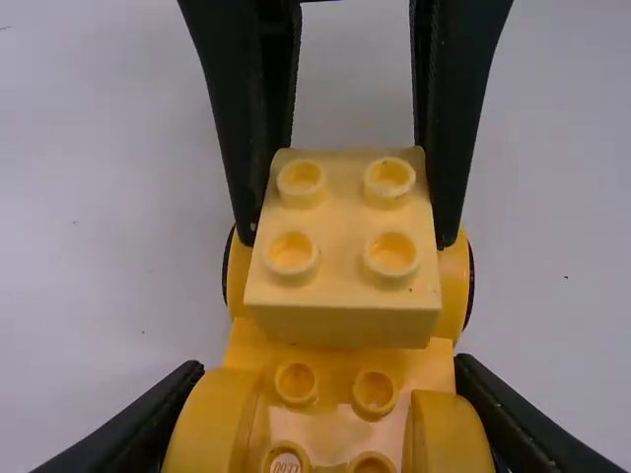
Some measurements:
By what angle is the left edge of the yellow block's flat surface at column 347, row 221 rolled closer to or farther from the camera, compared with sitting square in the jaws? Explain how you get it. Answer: Normal (right, down, forward): [-0.08, -0.46, -0.88]
Line between the fingertips: [1.00, -0.01, -0.03]
Result: Farther by 3 degrees.
